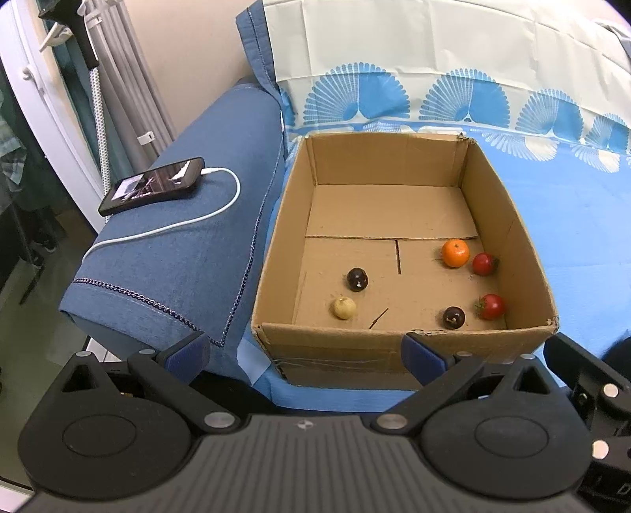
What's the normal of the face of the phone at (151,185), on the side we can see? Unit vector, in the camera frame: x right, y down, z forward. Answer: (-0.08, -0.64, -0.77)
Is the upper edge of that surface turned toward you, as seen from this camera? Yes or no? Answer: no
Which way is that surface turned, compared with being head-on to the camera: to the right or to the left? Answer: to the left
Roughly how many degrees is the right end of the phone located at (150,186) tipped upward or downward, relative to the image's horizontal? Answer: upward by 19 deg
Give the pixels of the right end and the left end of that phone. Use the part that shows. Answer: (206,170) and (97,206)
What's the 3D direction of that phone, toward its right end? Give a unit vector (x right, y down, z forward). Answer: (0.98, -0.21, 0.07)
